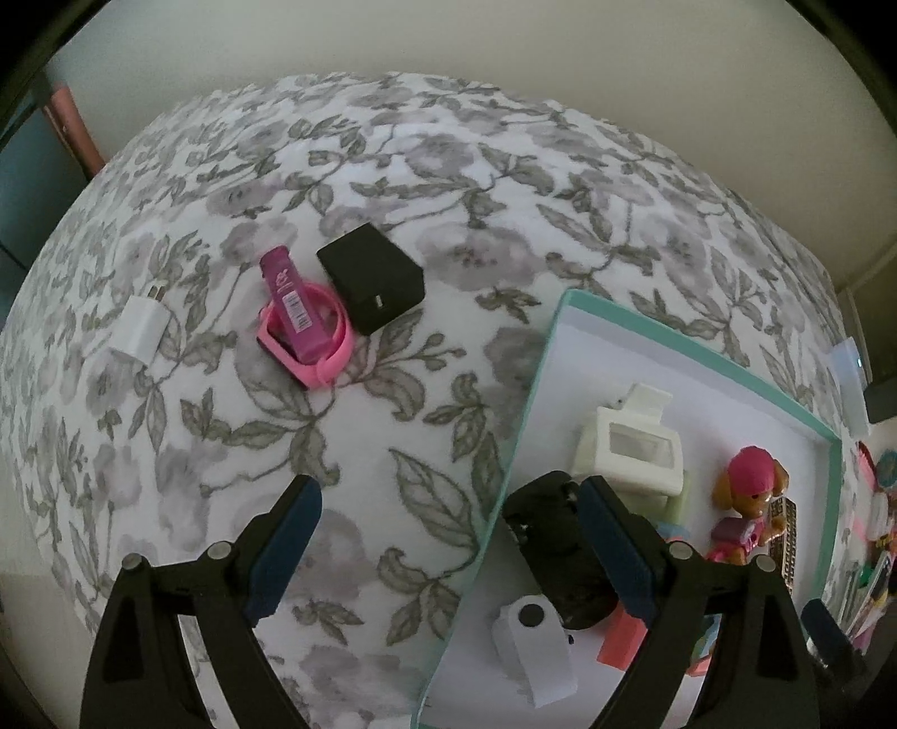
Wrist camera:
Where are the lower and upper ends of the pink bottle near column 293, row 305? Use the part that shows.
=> column 317, row 361 and column 271, row 249
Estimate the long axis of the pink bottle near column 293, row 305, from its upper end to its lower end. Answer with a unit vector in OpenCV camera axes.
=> x=0.52, y=0.79, z=-0.34
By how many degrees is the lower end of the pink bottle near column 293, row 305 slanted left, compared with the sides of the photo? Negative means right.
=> -22
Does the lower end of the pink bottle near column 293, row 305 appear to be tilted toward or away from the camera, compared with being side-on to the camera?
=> toward
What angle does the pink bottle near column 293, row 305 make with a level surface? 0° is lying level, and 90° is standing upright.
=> 2 deg
